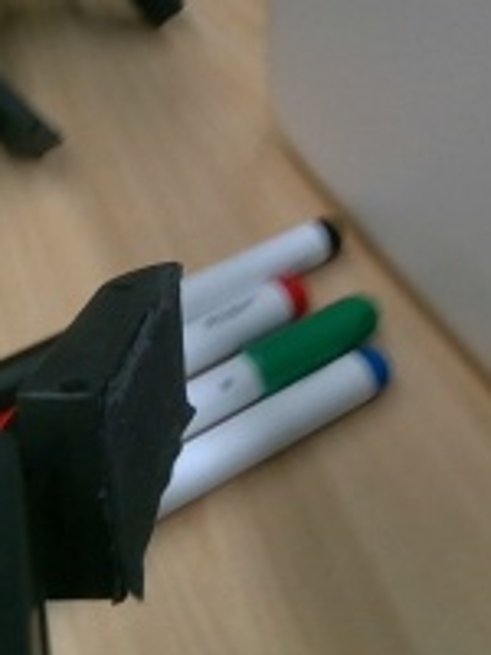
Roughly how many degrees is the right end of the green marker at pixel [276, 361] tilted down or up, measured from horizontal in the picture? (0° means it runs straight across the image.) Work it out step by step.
Ends: right [375, 307]; left [174, 417]
Result: 29 deg up
